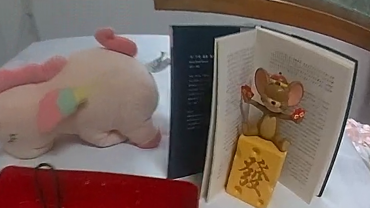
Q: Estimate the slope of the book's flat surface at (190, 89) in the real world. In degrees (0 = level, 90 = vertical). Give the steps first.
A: Normal (right, down, forward): (0.38, 0.39, -0.84)
Up: (0.03, -0.90, -0.43)
Result: 89 degrees
